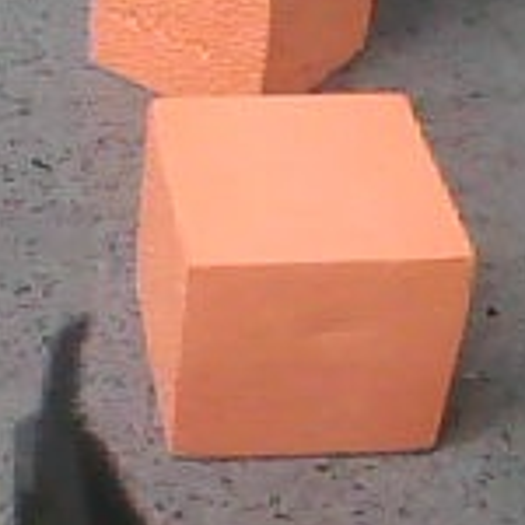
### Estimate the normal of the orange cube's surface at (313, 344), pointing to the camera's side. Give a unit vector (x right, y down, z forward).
(0.17, 0.65, -0.74)

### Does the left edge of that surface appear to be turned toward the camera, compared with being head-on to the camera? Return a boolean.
true

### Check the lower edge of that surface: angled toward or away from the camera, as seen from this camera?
away

